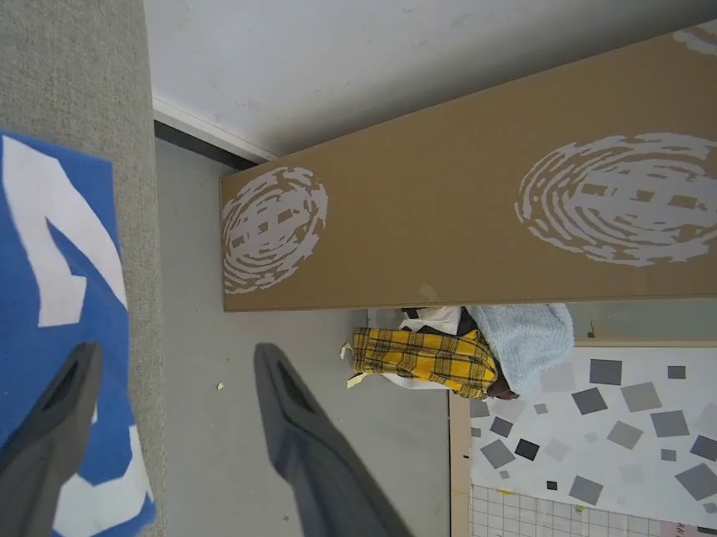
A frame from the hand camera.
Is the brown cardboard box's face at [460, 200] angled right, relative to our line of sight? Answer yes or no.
no
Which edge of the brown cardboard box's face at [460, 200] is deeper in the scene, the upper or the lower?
upper
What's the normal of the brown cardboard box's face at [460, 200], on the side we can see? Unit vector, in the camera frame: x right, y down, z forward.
[-0.40, -0.07, -0.91]
